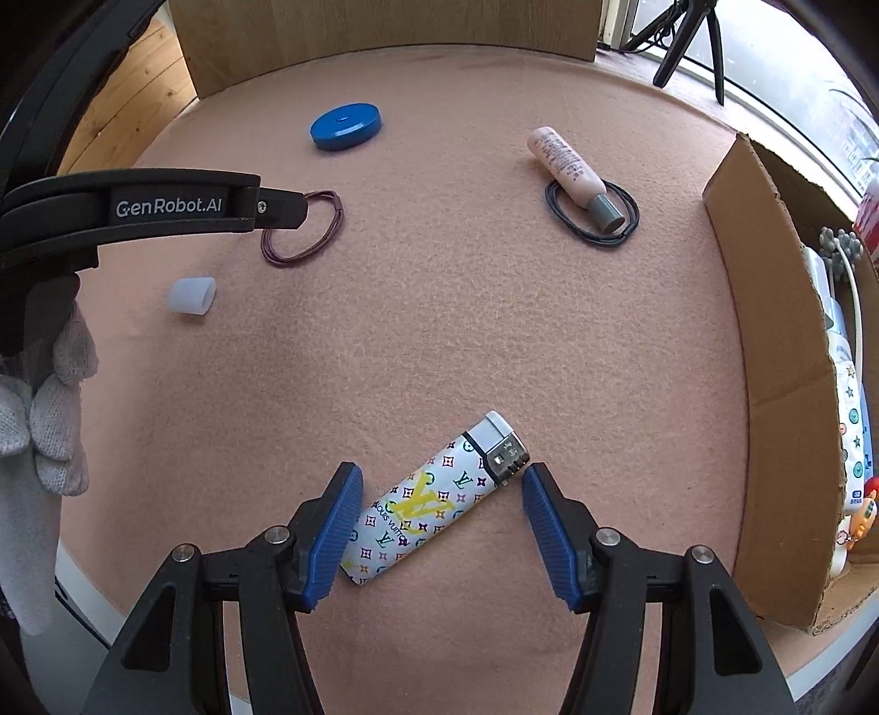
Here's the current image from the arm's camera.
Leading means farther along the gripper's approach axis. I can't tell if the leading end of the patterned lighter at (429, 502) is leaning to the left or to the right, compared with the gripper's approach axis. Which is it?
right
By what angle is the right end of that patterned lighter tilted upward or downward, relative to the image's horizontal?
39 degrees up
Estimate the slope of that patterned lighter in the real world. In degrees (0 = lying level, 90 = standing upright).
1 degree
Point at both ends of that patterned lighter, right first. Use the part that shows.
(514, 429) and (341, 570)
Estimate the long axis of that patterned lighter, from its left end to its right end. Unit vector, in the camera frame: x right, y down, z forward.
[0.76, -0.63, 0.17]
